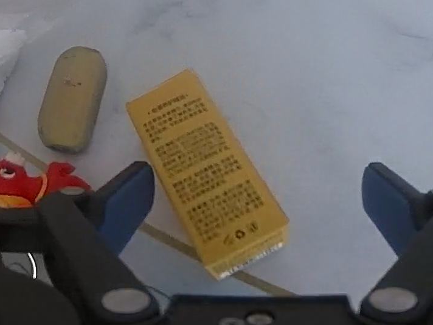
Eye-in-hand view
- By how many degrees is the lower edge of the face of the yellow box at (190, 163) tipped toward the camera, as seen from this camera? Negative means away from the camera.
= 22
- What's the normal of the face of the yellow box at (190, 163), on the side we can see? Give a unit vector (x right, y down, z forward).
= [-0.12, -0.38, -0.92]
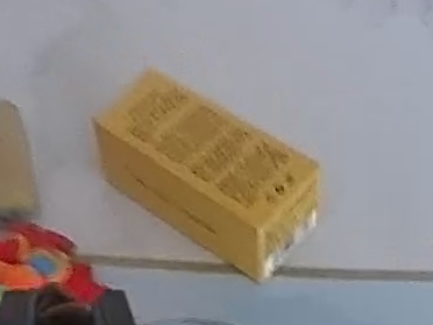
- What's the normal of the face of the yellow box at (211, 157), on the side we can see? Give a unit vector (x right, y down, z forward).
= [-0.06, -0.61, -0.79]
